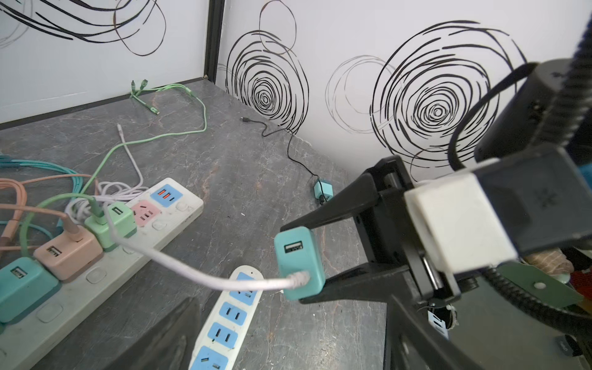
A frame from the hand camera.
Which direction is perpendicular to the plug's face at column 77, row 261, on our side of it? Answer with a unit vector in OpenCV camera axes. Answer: [0.85, 0.52, -0.06]
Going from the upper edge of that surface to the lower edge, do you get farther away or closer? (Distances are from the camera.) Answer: farther away
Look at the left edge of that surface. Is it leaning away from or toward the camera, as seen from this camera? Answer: toward
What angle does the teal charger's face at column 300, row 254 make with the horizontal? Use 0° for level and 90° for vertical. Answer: 42 degrees
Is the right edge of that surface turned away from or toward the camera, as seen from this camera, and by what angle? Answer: 7 degrees toward
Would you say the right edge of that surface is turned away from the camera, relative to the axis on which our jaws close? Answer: no
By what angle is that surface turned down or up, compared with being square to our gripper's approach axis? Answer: 42 degrees up
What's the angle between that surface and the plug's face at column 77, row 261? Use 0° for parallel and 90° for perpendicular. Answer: 78 degrees
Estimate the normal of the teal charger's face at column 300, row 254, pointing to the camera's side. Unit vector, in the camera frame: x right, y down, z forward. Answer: [-0.14, -0.27, -0.95]
